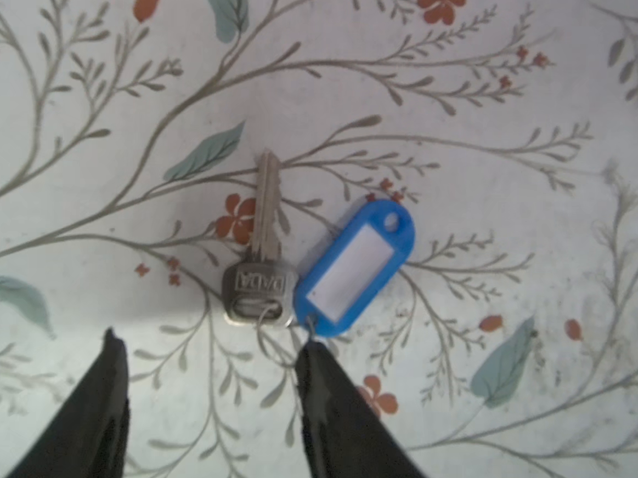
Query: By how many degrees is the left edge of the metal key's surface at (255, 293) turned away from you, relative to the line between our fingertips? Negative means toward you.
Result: -3
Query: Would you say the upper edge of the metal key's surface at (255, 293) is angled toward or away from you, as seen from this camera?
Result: Toward
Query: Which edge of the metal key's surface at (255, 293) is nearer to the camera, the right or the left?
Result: Left
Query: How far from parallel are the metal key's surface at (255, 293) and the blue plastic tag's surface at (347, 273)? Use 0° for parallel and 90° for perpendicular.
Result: 5 degrees
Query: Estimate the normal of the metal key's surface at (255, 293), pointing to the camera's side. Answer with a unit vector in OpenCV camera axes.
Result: (0.31, 0.35, -0.88)
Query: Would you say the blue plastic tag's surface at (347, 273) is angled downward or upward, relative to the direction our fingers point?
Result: Up
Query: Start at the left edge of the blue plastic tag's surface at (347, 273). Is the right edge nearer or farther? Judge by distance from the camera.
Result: Farther
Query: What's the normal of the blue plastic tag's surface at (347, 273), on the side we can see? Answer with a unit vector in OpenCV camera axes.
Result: (0.34, 0.27, -0.90)
